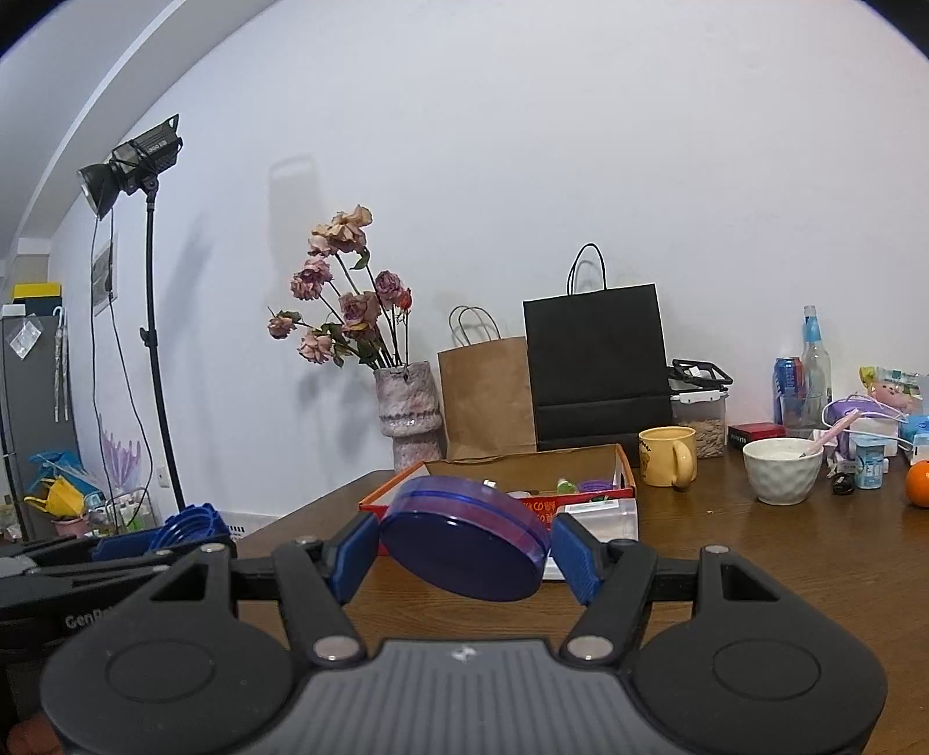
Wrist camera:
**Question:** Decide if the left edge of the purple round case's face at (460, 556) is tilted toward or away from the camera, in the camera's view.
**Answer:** Away.

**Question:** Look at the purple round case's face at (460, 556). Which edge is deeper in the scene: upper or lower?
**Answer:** Lower.

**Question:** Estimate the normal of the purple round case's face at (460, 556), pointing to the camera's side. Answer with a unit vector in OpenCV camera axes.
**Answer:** (-0.28, 0.44, -0.85)

